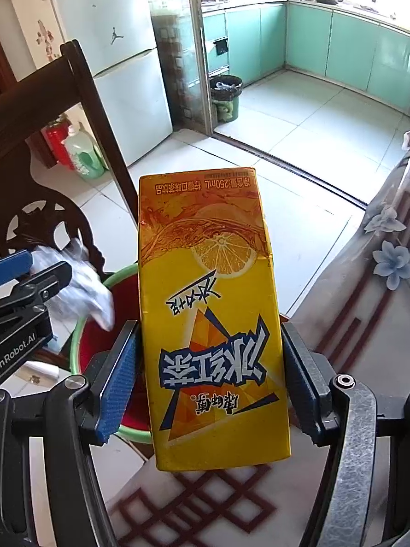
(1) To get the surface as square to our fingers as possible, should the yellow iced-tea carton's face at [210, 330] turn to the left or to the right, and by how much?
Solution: turn it 2° right
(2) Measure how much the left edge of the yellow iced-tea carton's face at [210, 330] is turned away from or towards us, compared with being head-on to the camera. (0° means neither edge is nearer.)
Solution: 1° away
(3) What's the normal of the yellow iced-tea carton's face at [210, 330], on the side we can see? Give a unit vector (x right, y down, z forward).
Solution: (-0.04, -0.26, -0.97)
